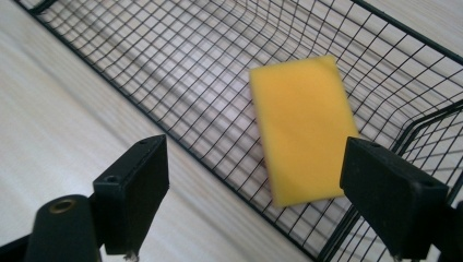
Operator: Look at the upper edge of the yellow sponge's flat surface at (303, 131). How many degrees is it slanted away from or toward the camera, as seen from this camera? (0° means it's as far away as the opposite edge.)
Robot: away from the camera by 14°
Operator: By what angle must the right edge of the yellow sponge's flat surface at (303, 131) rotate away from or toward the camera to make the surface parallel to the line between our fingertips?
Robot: turn it away from the camera by 3°
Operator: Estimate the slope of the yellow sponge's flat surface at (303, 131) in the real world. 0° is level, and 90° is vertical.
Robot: 2°
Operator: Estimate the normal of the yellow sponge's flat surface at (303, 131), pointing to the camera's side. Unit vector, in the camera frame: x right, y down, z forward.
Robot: x=-0.04, y=-0.24, z=-0.97
